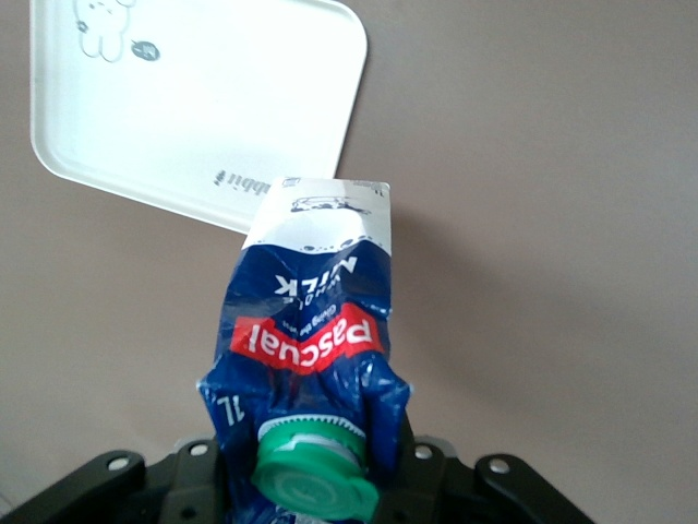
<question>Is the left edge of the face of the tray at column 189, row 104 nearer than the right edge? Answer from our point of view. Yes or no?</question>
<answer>No</answer>
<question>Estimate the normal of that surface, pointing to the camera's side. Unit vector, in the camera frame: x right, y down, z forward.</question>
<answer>[-0.15, 0.30, -0.94]</answer>
